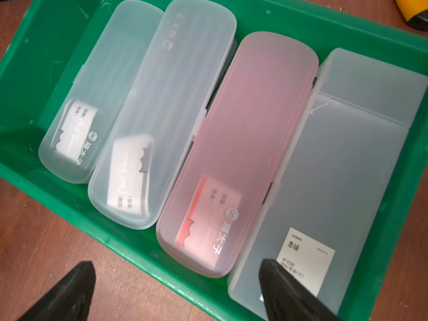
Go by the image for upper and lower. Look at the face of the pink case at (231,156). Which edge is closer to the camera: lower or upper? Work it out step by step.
Normal (right, down, forward): (0.01, -0.19, -0.98)
Result: Lower.
